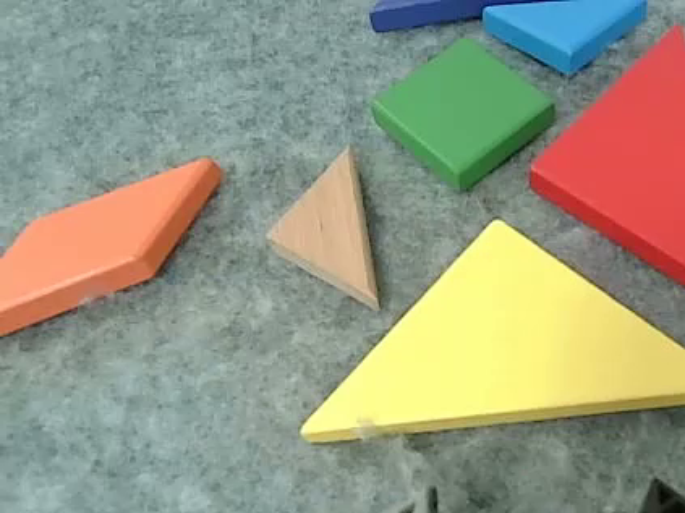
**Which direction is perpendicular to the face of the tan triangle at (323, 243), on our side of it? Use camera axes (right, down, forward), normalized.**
[-0.28, -0.50, -0.82]

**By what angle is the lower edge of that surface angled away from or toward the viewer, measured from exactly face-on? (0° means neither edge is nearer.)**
32° toward the viewer

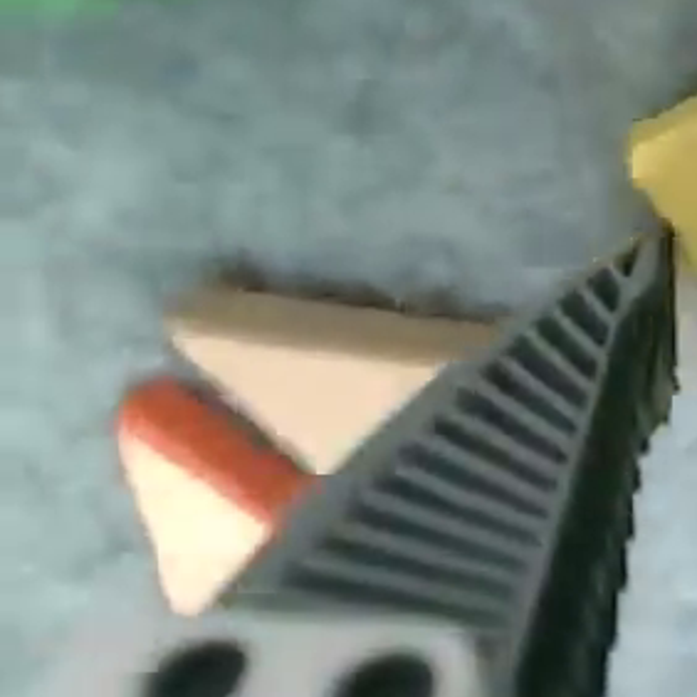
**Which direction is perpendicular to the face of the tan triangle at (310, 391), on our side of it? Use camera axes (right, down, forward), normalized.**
[-0.32, 0.61, -0.72]

